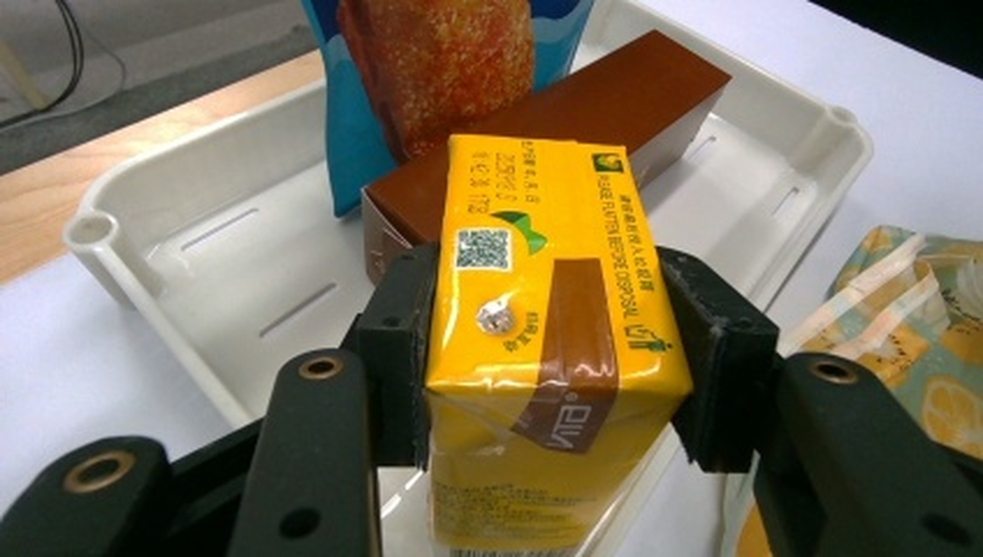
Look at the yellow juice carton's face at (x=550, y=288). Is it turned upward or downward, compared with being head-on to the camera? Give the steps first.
Normal (right, down, forward): (0.06, -0.66, -0.75)
Result: up
